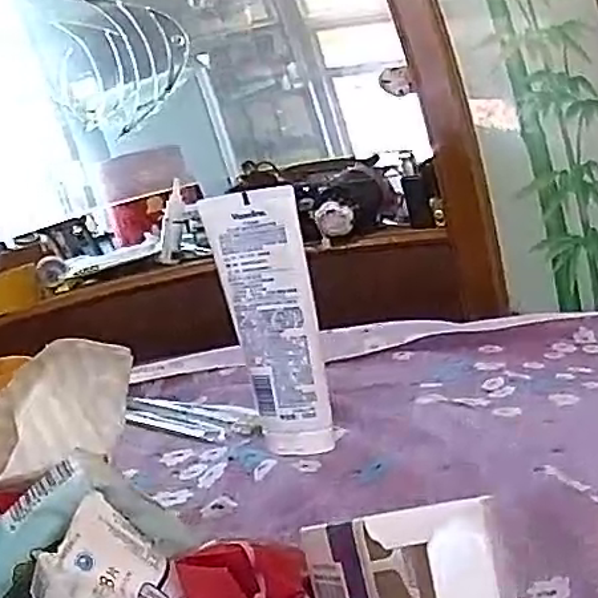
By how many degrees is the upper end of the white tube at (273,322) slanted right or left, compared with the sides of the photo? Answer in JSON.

{"direction": "left", "degrees": 13}

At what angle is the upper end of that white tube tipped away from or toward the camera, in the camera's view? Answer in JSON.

{"direction": "toward", "degrees": 3}

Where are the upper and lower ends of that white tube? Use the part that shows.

(239,189) and (302,458)

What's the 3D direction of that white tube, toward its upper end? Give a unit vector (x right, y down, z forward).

(-0.18, -0.98, -0.03)

